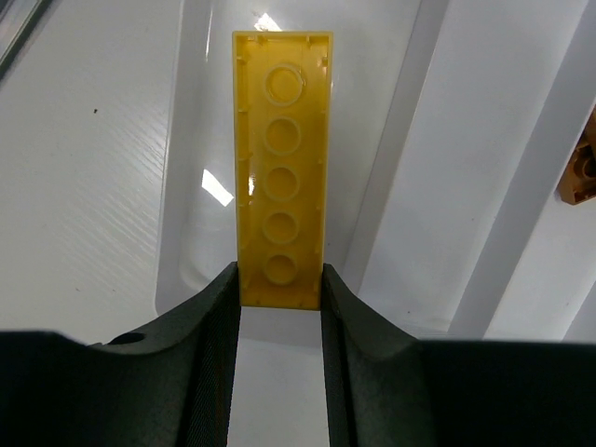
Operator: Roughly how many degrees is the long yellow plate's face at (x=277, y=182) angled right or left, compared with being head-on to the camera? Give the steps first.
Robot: Normal (right, down, forward): (-0.06, 0.31, -0.95)
Result: 6° left
